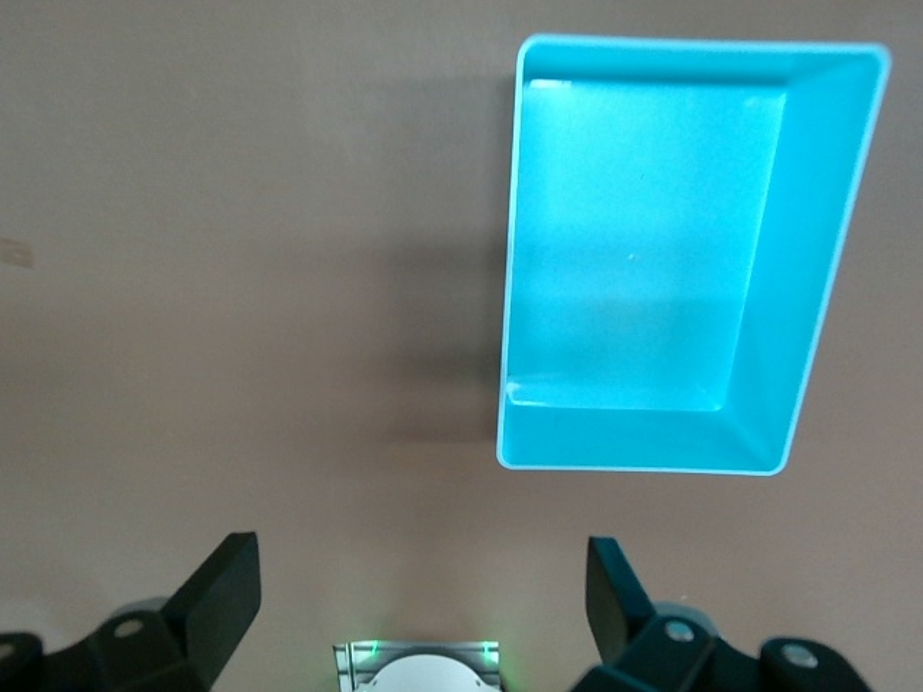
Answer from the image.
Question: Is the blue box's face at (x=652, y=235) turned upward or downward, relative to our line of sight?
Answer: Down.

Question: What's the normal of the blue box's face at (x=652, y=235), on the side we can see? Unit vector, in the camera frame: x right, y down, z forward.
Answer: [-0.02, 0.33, -0.95]

